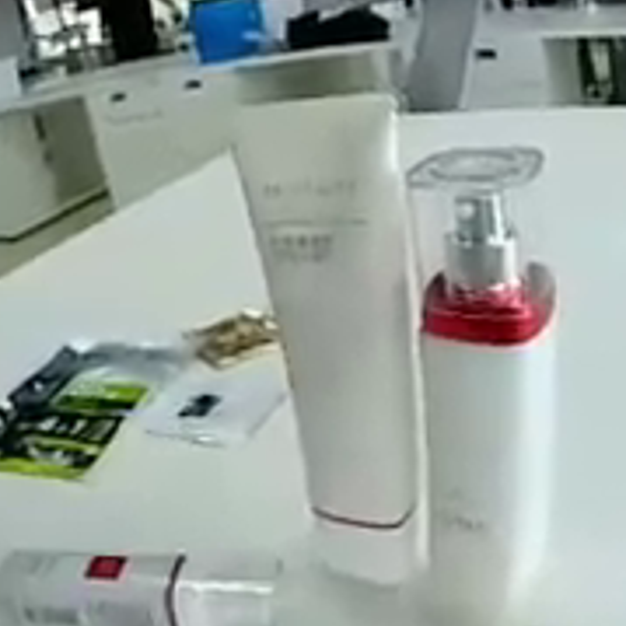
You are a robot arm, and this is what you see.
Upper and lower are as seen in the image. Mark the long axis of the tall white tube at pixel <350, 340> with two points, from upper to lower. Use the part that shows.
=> <310, 96> and <371, 585>
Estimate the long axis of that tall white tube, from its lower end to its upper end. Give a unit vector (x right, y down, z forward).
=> (-0.14, -0.92, -0.35)
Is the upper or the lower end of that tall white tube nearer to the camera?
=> upper
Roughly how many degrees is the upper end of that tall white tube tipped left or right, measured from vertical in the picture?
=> 7° left
